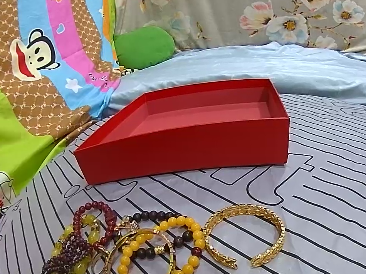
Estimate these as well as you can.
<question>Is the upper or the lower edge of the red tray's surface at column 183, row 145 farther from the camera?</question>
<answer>the lower edge</answer>
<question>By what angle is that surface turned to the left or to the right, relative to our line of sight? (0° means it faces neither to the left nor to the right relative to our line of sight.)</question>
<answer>to the left by 13 deg</answer>
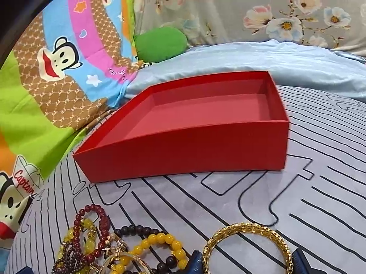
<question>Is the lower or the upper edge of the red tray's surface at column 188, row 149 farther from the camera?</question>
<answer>the lower edge</answer>
